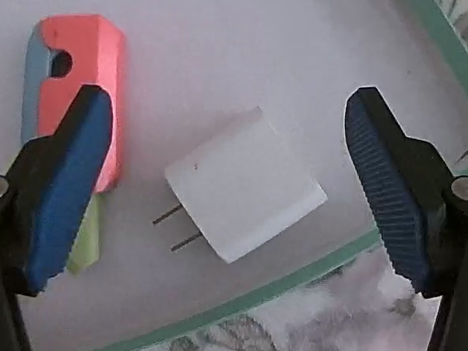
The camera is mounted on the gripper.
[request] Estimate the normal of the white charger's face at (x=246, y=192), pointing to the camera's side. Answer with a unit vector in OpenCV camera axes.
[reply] x=-0.05, y=0.06, z=-1.00
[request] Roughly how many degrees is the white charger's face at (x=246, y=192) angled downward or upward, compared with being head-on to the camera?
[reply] 6 deg down
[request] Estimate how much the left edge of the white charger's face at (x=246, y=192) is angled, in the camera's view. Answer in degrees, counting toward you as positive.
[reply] -2
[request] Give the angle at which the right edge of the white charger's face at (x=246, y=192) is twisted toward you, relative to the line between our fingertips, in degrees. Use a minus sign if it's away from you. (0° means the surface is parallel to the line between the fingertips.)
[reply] 4
